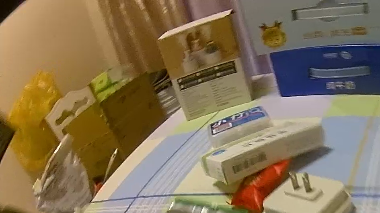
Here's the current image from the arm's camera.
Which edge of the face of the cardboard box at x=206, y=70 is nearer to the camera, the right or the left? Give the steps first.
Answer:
Normal (right, down, forward): [-0.20, 0.35, -0.92]
Result: The right edge
